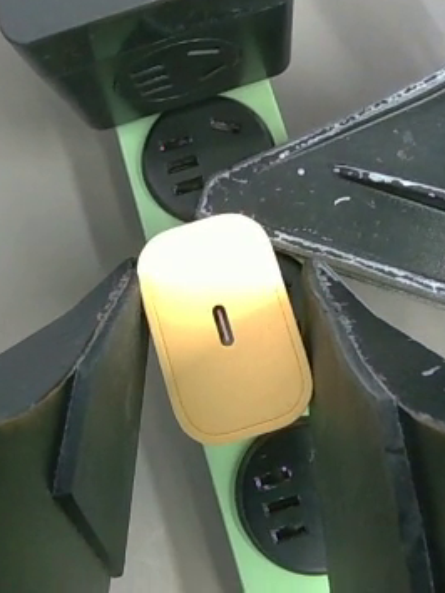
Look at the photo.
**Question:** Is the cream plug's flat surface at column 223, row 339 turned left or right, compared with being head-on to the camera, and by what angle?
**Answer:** 0 degrees

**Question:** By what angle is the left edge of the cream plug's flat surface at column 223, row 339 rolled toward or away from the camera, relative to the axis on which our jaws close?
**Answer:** Toward the camera by 1 degree

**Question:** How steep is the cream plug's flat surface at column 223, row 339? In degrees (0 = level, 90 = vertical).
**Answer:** 24 degrees

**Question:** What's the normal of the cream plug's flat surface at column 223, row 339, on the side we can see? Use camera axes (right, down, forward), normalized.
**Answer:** (-0.01, -0.04, -1.00)

